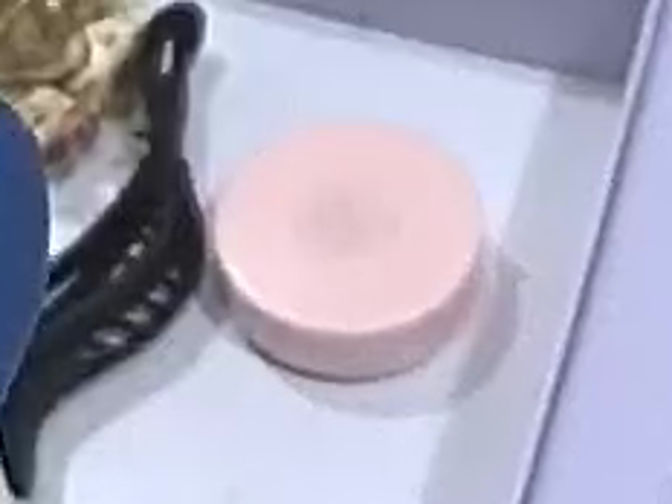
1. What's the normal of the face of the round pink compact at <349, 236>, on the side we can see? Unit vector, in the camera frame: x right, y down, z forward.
[-0.05, -0.51, -0.86]
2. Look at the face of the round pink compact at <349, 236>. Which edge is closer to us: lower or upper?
Lower
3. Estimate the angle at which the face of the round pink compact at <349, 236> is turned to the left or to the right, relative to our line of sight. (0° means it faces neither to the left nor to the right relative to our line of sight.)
3° left
